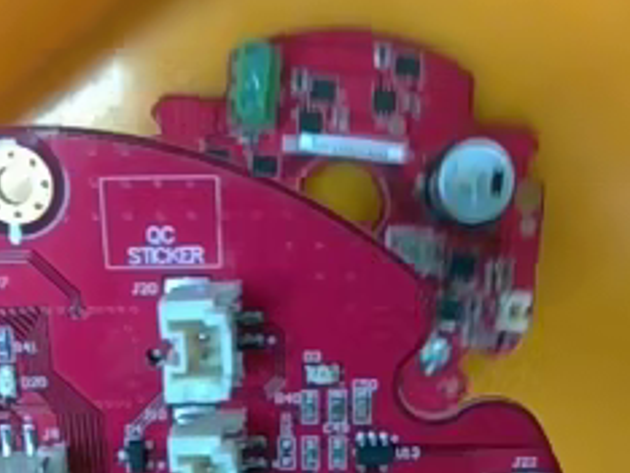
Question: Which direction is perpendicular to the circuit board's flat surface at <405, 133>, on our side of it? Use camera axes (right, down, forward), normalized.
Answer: (0.04, -0.05, -1.00)

